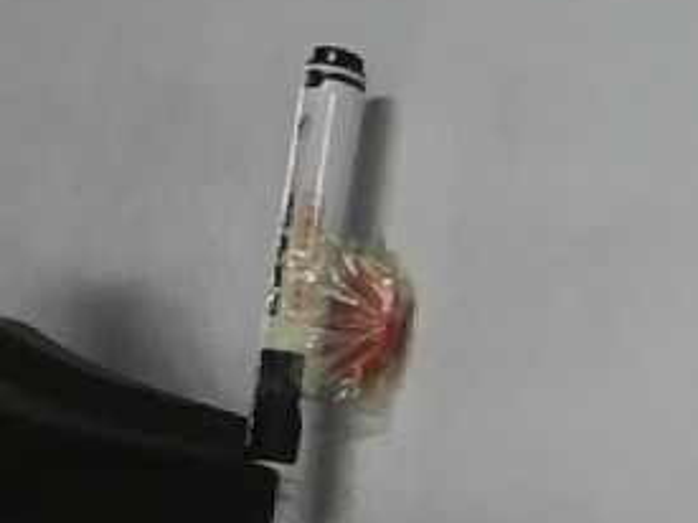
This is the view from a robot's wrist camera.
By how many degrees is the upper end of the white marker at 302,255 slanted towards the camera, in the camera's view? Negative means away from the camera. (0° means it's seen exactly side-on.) -18
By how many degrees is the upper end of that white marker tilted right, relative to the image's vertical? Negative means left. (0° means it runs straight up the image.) 10
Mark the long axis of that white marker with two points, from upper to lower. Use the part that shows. 339,47 and 265,460
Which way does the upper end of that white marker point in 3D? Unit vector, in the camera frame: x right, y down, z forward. x=0.17, y=-0.94, z=0.30
